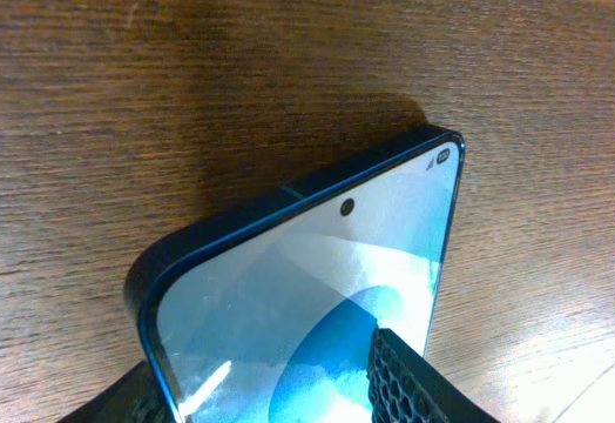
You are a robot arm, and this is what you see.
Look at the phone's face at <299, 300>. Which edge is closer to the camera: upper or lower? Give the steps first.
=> Normal (right, down, forward): (0.50, 0.38, -0.78)
Result: upper
